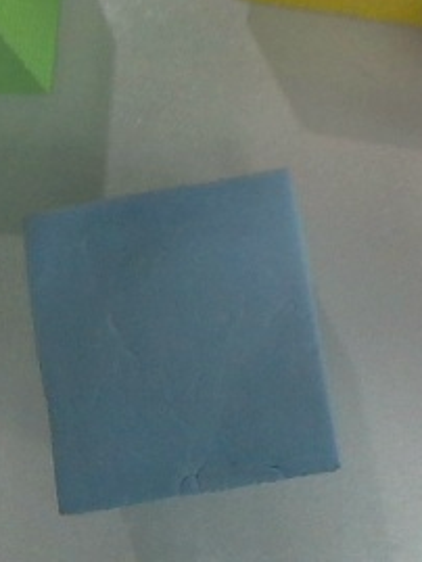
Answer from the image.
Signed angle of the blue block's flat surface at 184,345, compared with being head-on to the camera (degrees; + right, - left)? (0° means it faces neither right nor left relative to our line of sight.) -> -5
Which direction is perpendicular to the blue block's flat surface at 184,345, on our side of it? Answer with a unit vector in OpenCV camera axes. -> x=-0.06, y=-0.12, z=-0.99
